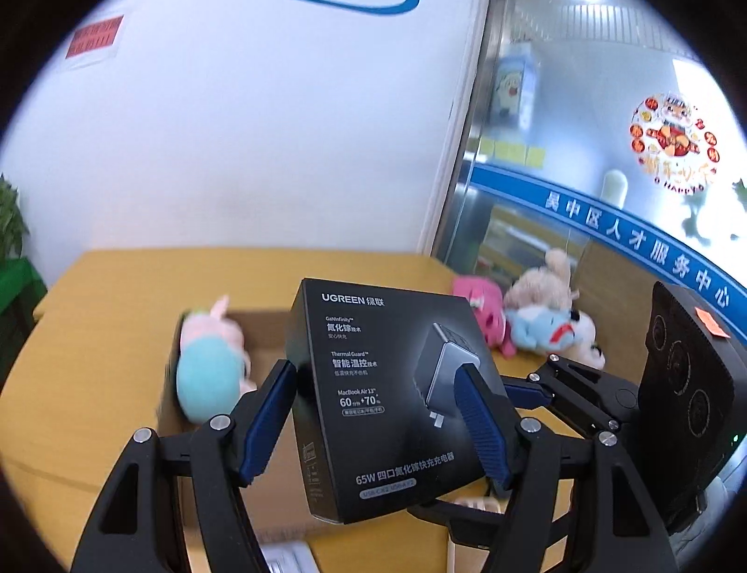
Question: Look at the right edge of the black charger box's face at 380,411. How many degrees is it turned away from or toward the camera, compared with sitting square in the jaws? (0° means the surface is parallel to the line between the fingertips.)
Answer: 25° away from the camera

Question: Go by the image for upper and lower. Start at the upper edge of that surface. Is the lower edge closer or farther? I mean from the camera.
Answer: closer

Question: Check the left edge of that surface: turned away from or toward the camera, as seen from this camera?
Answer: toward the camera

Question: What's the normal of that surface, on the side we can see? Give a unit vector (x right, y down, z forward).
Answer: [0.43, -0.52, -0.73]

